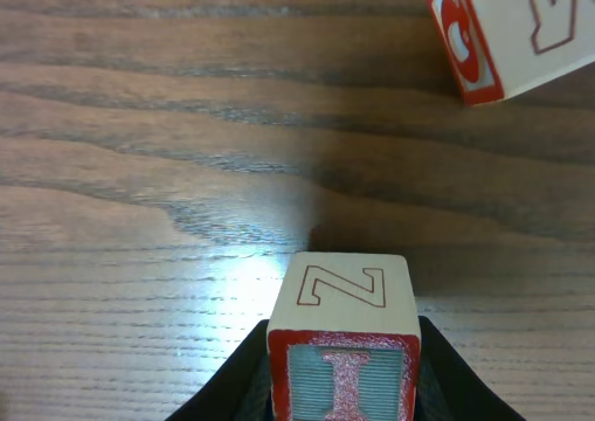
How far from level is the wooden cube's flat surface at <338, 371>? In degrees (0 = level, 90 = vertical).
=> 7 degrees
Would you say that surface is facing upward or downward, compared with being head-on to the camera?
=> downward
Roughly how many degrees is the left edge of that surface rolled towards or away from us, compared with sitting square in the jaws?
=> away from us by 2 degrees
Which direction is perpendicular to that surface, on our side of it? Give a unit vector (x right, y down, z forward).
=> [-0.14, 0.33, -0.93]
